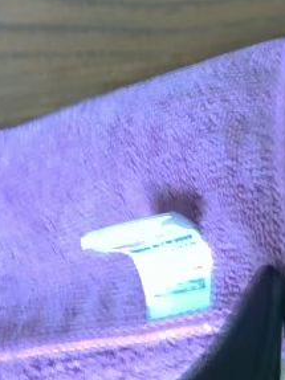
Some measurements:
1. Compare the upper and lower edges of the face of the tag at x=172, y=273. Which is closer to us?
upper
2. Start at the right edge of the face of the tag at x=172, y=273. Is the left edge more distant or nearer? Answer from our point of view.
more distant
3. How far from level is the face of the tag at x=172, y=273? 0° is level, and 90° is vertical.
16 degrees
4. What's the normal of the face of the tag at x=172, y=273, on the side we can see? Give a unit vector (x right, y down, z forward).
(-0.67, 0.12, -0.74)
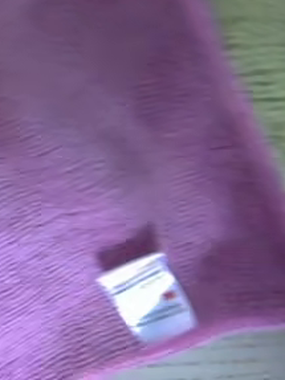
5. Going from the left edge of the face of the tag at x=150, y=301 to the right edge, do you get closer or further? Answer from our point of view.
further
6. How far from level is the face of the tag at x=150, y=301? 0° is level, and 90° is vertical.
1 degree
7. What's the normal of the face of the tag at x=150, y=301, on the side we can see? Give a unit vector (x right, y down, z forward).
(0.67, 0.30, -0.68)
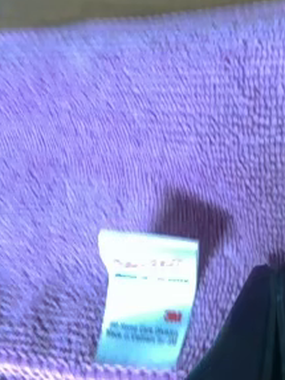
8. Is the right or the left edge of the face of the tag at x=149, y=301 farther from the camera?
left
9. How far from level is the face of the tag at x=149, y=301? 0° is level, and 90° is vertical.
2 degrees
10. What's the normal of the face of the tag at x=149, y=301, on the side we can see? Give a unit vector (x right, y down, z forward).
(-0.46, -0.14, -0.87)
